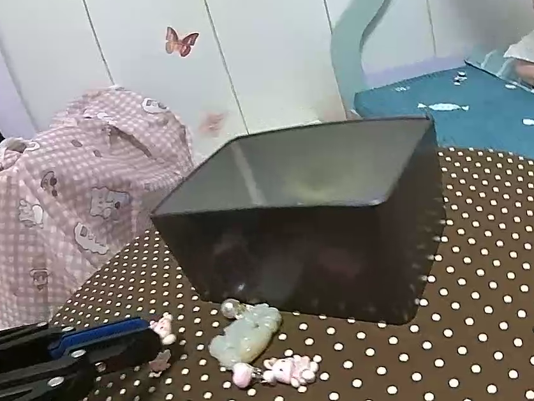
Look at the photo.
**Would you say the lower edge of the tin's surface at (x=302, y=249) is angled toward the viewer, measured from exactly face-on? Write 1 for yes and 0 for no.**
0

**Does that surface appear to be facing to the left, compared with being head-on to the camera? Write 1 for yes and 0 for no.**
1

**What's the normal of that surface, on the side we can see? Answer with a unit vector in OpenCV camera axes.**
[-0.48, 0.55, -0.68]

